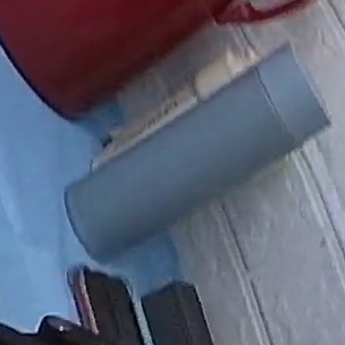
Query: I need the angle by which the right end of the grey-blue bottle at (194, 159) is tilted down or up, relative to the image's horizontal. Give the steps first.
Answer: Ends: right (309, 78); left (75, 234)
Result: Up by 34°
